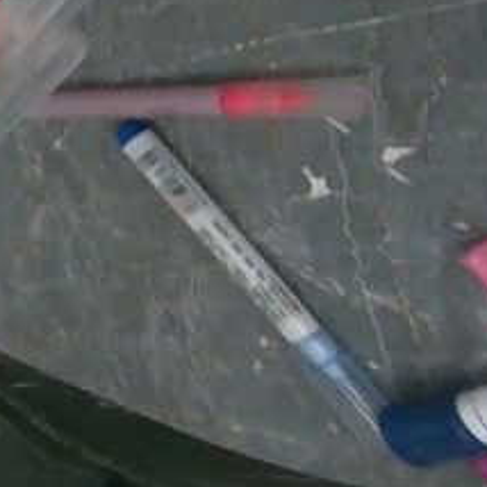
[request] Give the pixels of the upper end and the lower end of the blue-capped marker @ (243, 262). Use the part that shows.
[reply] (122, 122) and (383, 424)
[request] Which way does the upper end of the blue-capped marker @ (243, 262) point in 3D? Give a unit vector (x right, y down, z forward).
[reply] [-0.58, -0.81, -0.09]
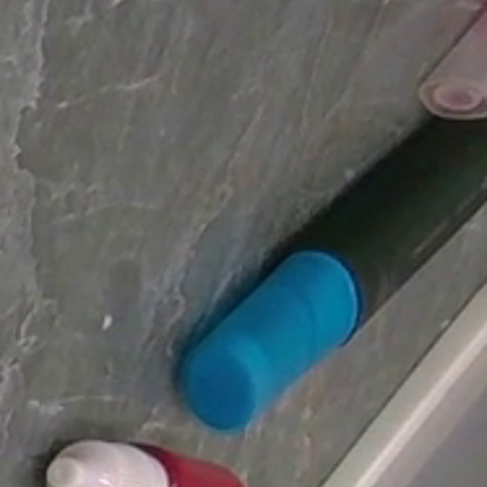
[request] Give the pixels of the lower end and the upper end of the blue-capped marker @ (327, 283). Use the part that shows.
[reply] (202, 421) and (478, 120)
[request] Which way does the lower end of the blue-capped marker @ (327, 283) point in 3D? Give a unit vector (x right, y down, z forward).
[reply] [-0.44, 0.61, -0.66]
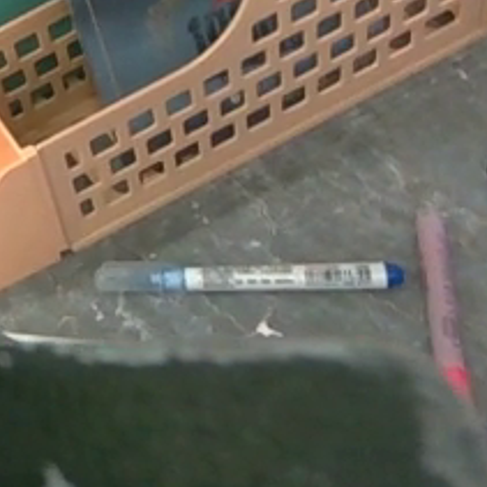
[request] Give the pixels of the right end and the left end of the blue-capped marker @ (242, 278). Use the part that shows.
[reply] (405, 276) and (95, 279)
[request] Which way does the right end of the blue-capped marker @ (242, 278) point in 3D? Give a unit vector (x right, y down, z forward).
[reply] [1.00, -0.06, -0.04]
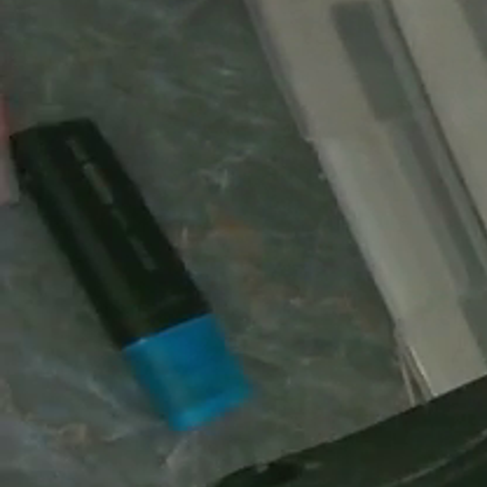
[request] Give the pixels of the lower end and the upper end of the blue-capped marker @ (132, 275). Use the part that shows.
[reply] (212, 417) and (46, 123)
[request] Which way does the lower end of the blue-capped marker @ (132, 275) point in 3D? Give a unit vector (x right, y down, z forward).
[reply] [0.41, 0.91, -0.10]
